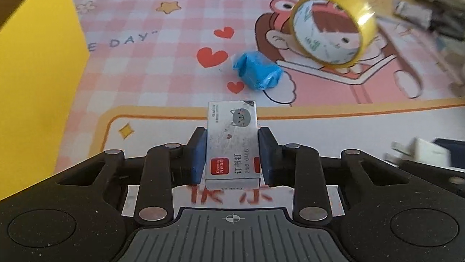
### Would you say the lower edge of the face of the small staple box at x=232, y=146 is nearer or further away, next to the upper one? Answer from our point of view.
Nearer

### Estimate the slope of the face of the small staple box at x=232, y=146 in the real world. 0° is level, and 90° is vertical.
6 degrees

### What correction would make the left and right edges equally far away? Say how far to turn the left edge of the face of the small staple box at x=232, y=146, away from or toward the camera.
Turn it toward the camera by 2 degrees

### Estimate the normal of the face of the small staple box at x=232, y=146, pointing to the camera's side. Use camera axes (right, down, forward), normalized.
(-0.03, -0.49, -0.87)

